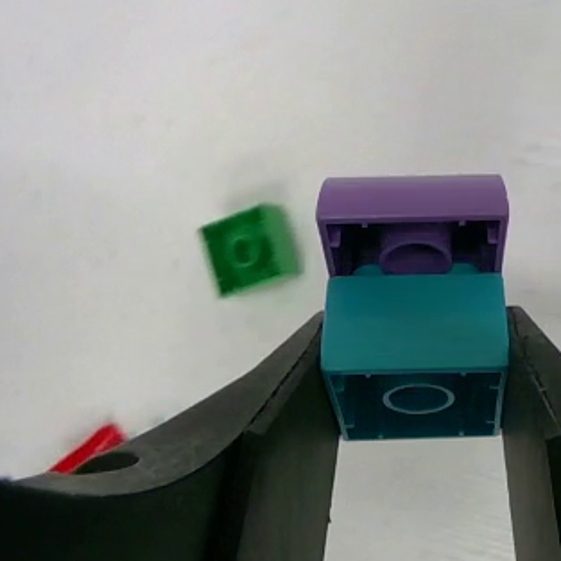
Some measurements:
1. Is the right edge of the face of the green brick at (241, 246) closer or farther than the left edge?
Closer
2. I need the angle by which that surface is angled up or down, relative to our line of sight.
2° down
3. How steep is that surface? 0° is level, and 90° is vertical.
2°
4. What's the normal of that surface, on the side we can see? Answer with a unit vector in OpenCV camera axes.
(-0.39, 0.07, -0.92)
